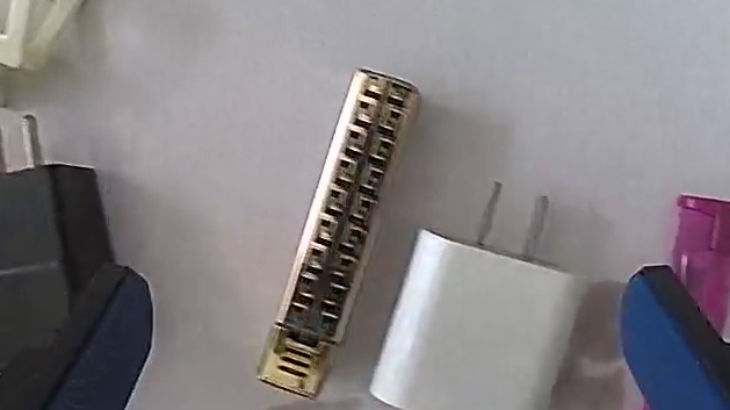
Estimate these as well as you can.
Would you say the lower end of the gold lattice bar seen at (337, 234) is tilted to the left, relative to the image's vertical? yep
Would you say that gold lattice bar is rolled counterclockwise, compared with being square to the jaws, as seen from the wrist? nope
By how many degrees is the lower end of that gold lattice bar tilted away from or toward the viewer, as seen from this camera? away from the viewer by 7 degrees
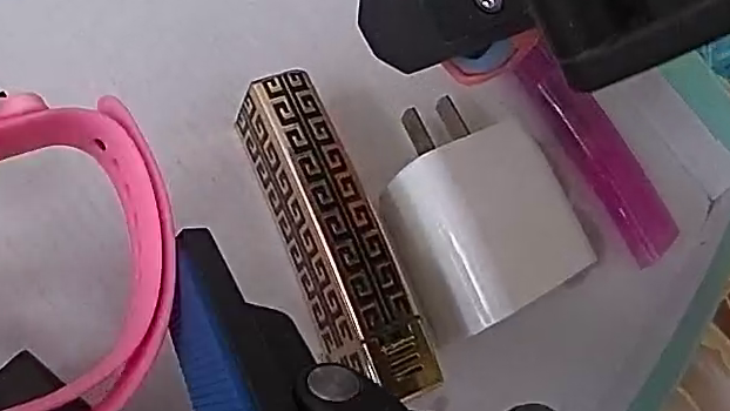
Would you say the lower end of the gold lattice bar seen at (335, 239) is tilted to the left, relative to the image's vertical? nope
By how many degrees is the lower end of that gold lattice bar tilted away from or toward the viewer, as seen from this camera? toward the viewer by 13 degrees
